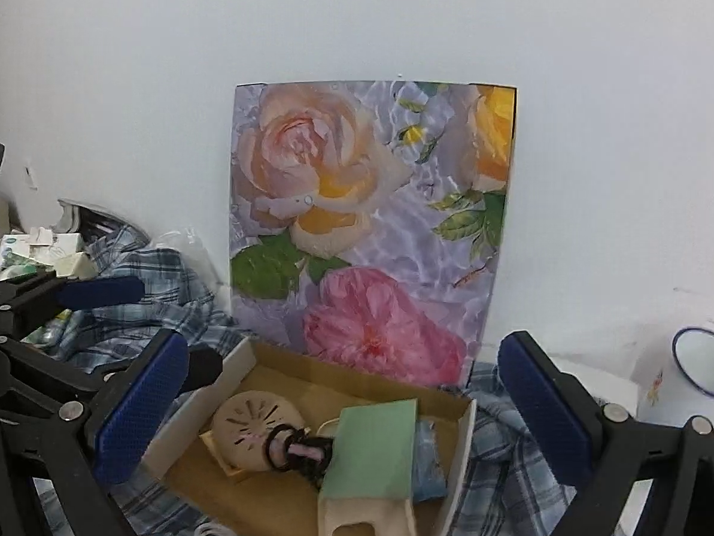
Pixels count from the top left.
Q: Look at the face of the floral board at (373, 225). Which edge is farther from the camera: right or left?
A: The left edge.
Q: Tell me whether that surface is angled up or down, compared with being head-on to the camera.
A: Down.
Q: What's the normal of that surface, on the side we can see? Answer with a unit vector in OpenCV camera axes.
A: x=-0.40, y=0.27, z=-0.88
